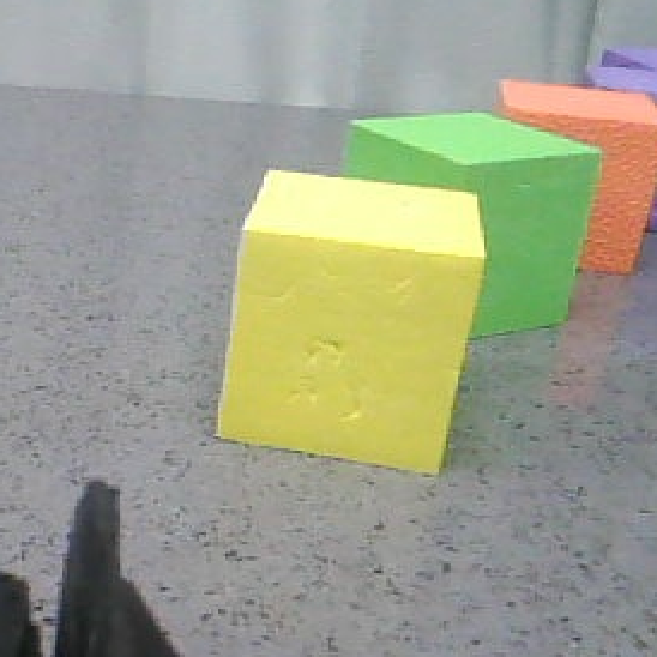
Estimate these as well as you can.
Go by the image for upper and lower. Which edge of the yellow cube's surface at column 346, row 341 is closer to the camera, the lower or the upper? Upper
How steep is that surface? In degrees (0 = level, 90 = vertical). 90 deg
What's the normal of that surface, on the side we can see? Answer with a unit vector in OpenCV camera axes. [-0.06, 0.36, -0.93]
